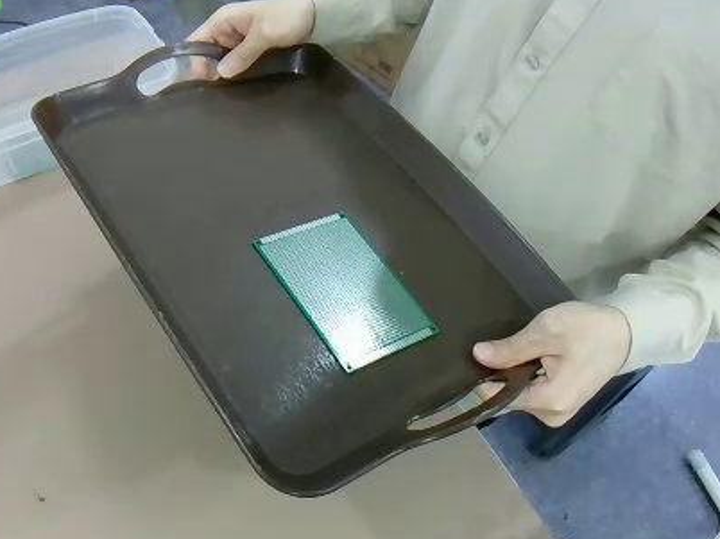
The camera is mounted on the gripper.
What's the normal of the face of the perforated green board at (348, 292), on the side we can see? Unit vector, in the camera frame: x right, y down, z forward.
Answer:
x=0.25, y=-0.62, z=-0.74
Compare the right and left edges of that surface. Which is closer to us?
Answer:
left
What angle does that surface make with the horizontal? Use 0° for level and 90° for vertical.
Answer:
3°
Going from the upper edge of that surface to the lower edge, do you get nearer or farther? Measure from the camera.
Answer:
nearer
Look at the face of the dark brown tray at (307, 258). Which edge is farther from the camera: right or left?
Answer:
right
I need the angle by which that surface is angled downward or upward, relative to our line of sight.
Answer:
up by 40°
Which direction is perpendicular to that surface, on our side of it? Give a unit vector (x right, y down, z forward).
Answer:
x=0.25, y=-0.62, z=-0.74
